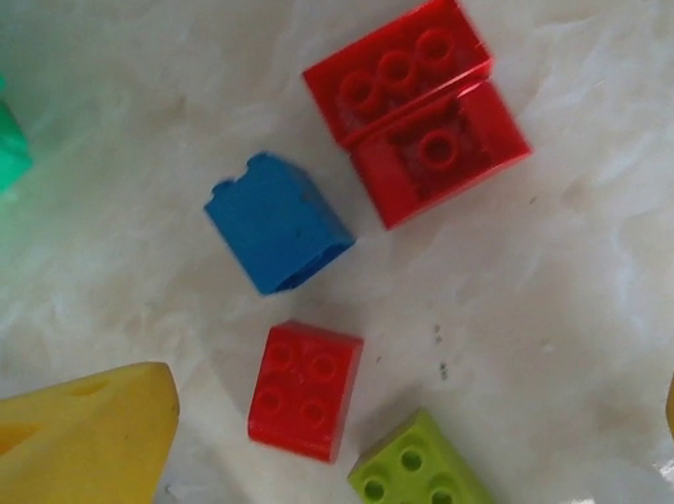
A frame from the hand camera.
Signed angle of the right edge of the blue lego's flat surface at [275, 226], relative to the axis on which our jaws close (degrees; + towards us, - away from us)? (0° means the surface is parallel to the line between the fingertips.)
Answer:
5
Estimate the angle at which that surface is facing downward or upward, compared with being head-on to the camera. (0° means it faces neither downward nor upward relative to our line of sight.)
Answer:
3 degrees up
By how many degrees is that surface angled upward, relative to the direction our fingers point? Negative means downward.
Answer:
32
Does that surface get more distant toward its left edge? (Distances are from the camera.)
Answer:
yes
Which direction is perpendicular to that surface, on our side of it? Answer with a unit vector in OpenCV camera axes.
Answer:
x=-0.25, y=0.01, z=-0.97
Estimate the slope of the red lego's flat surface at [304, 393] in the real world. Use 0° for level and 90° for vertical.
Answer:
2 degrees
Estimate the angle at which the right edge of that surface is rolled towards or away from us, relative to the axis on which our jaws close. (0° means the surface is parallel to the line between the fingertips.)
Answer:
4 degrees towards
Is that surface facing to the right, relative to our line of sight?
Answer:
no
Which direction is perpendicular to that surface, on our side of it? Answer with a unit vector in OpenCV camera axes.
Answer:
x=-0.23, y=0.00, z=-0.97
